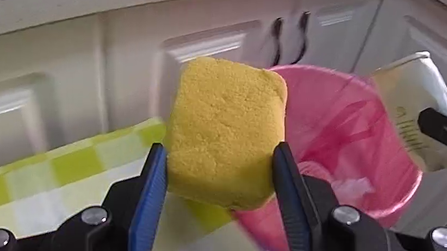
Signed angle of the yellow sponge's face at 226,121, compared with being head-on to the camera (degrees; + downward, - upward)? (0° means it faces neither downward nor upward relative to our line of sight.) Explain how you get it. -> Normal (right, down, forward): x=0.12, y=-0.46, z=-0.88
Result: -28
